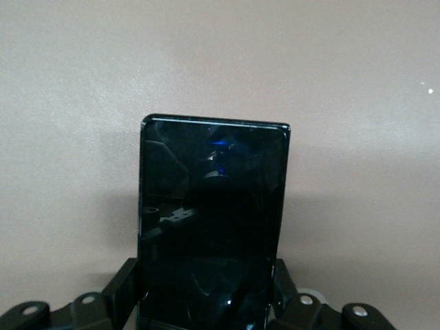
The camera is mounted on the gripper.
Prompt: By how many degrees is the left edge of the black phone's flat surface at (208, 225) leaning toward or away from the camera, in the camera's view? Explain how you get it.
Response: Normal (right, down, forward): [-0.06, 0.11, -0.99]
Result: 6° away

